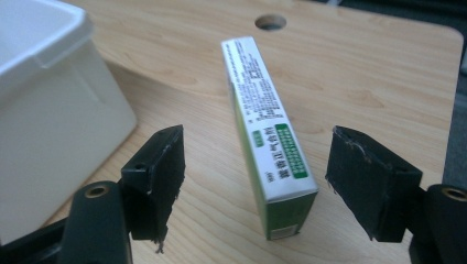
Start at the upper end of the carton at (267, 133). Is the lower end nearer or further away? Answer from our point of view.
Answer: Nearer
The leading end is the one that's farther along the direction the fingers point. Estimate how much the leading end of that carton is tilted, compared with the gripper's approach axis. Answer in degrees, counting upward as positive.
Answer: 38
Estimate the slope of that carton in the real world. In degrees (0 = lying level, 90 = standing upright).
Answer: 3°
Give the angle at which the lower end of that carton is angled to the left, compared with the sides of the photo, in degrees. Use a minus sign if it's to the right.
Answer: -17
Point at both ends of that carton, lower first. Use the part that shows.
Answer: (297, 234) and (237, 36)
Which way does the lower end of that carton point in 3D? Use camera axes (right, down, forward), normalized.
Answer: [0.17, 0.81, -0.55]
